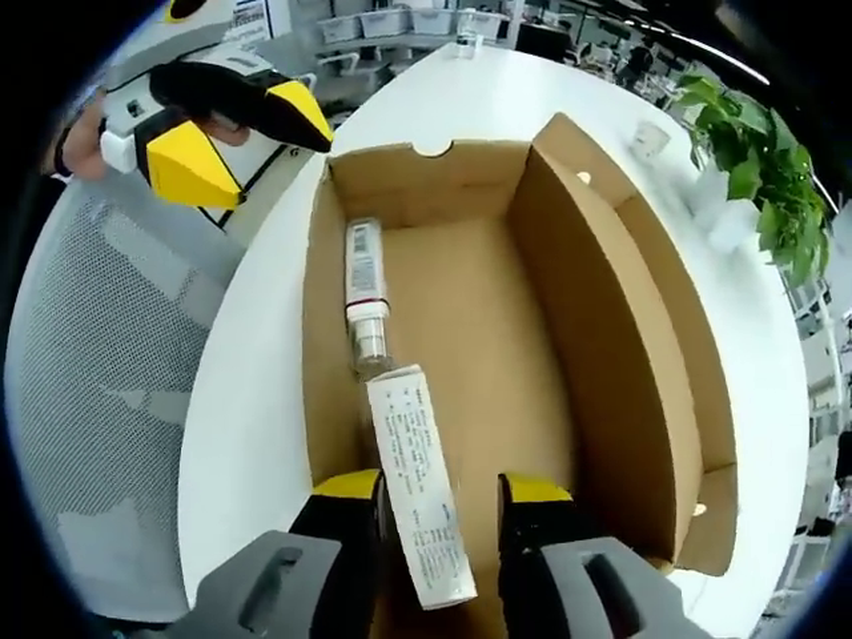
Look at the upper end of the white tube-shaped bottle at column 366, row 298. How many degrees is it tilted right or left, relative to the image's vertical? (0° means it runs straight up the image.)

Left by 2 degrees

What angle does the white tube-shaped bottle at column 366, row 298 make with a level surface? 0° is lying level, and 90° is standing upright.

5 degrees

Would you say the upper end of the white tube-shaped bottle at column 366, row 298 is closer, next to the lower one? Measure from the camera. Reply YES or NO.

NO

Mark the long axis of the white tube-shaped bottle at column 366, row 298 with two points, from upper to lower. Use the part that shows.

column 364, row 219 and column 371, row 378

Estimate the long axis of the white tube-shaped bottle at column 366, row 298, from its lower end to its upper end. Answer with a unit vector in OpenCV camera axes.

(-0.12, -0.93, 0.35)

